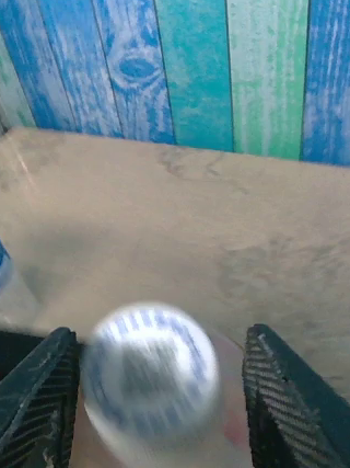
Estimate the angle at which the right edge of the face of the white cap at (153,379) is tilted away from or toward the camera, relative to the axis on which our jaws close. 8 degrees toward
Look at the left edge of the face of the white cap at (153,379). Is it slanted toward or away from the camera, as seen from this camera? Away
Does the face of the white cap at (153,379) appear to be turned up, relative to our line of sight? Yes
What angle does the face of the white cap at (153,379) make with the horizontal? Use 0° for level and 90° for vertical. 11 degrees
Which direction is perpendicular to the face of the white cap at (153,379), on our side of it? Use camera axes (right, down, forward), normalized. x=-0.12, y=-0.54, z=-0.83
